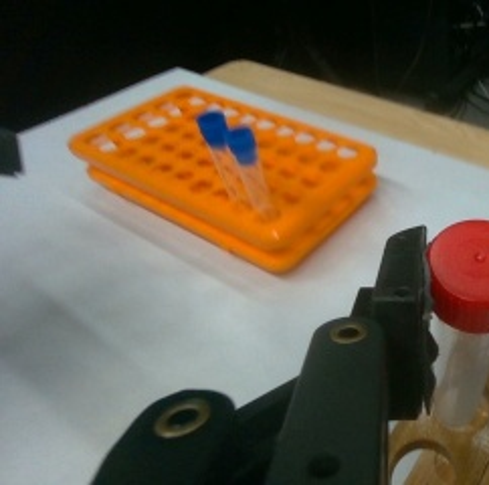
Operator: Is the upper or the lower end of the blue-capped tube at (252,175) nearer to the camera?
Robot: upper
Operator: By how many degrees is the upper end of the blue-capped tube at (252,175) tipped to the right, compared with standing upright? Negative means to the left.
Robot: 1
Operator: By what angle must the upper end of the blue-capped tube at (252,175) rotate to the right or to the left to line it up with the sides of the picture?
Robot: turn it right by 18°
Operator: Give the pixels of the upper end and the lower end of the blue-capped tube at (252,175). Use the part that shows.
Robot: (237,128) and (266,219)
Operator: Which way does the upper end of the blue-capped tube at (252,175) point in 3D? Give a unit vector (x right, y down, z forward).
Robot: x=-0.25, y=-0.67, z=-0.70
